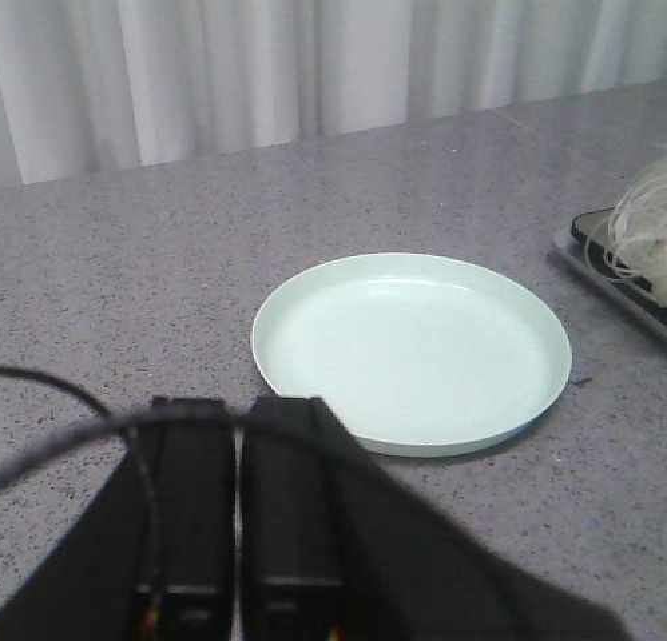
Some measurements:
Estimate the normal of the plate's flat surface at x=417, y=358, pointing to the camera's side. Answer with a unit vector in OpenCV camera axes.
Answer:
[-0.01, -0.80, -0.60]
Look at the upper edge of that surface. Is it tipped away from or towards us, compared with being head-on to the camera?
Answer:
away from us
